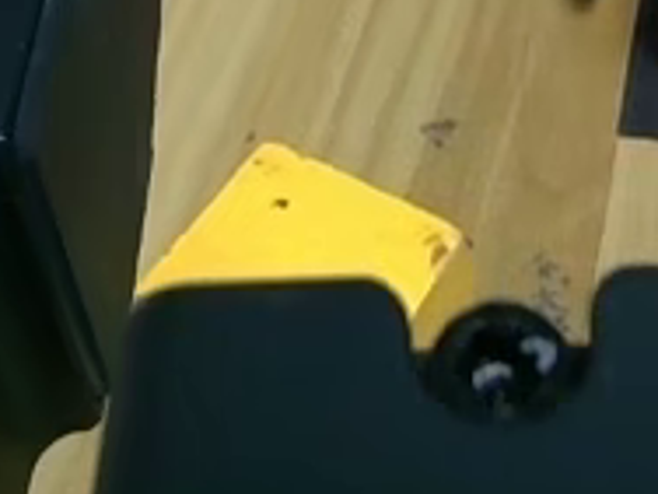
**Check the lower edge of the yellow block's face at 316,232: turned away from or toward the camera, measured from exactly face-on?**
Toward

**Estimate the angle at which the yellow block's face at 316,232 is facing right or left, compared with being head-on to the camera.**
Left by 9°

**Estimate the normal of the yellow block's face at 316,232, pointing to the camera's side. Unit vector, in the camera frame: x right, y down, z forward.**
x=-0.11, y=-0.58, z=-0.81

